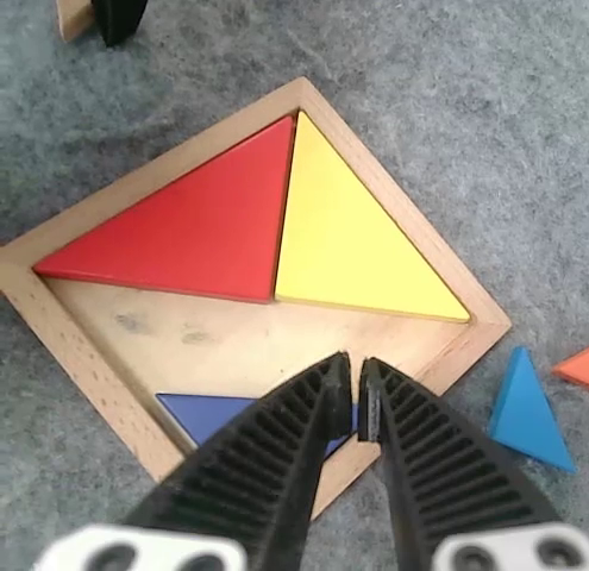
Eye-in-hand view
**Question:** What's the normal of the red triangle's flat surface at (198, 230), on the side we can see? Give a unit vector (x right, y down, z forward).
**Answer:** [0.09, -0.25, -0.96]

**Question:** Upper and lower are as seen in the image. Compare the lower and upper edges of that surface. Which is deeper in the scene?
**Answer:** upper

